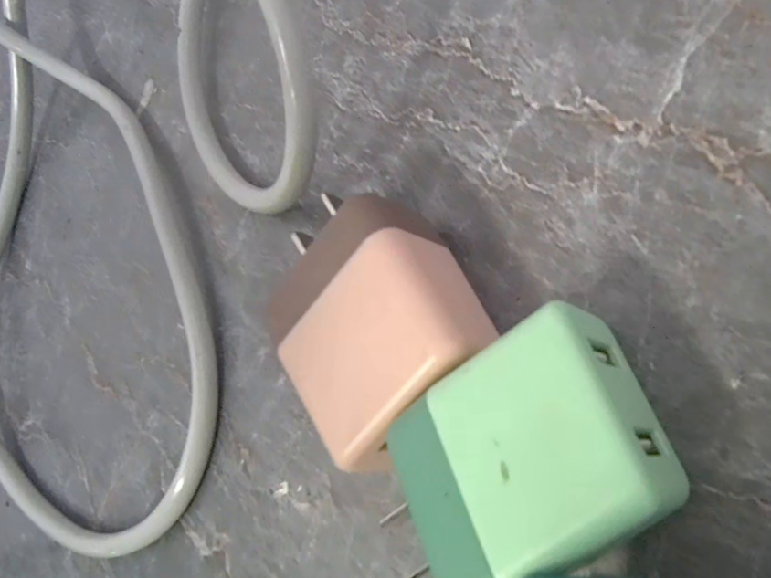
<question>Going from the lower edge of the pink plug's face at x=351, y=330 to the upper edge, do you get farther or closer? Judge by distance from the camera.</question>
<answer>farther</answer>
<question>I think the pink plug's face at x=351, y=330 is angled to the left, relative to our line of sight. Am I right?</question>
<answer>yep</answer>
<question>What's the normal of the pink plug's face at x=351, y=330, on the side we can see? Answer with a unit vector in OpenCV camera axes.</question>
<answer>x=-0.68, y=-0.17, z=-0.71</answer>
